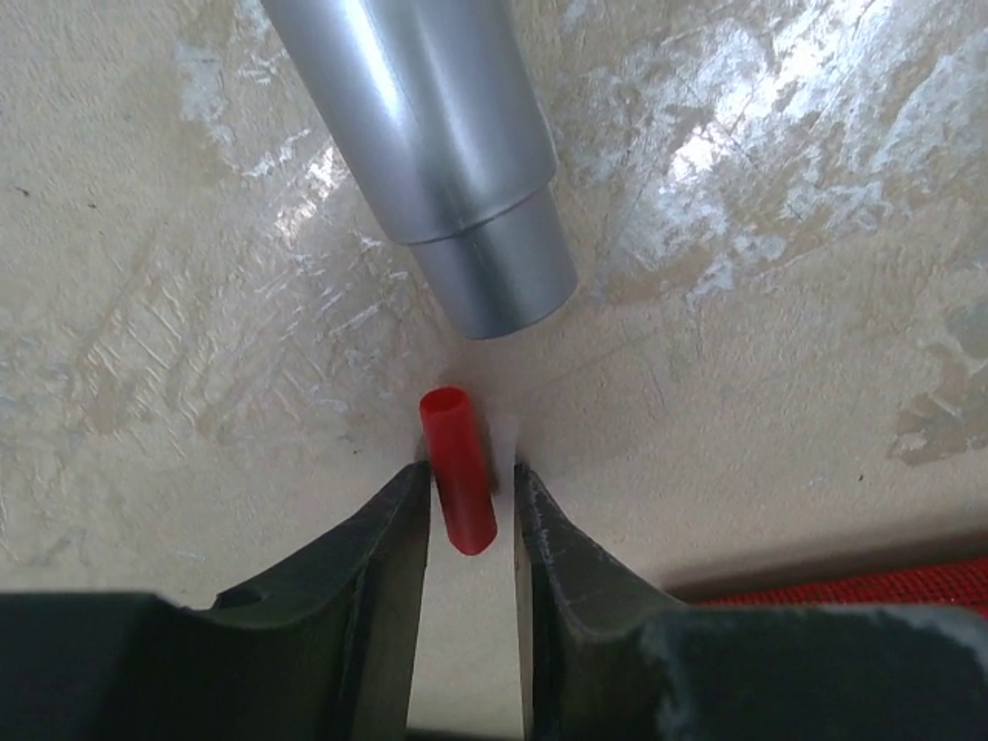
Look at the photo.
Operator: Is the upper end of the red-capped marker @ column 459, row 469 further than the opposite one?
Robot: No.
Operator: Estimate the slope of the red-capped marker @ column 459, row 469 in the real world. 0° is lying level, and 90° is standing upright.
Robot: 0 deg.
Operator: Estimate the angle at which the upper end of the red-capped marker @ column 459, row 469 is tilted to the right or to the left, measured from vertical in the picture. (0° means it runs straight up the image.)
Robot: Left by 13 deg.
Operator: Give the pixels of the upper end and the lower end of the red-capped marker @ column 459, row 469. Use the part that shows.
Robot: column 441, row 387 and column 478, row 554
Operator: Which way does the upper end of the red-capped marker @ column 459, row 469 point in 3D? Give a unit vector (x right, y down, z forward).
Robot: [-0.14, -0.84, -0.52]
